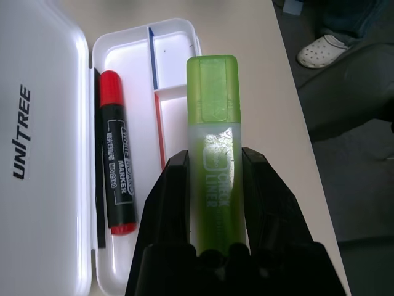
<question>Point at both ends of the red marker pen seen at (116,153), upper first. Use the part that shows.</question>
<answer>(108,70) and (125,234)</answer>
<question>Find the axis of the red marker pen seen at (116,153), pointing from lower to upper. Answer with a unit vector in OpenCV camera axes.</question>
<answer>(-0.19, -0.94, 0.29)</answer>
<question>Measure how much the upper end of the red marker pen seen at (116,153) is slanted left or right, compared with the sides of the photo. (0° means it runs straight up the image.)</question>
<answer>Left by 6 degrees.</answer>
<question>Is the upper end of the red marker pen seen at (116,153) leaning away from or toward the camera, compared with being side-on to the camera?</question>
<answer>Away.</answer>
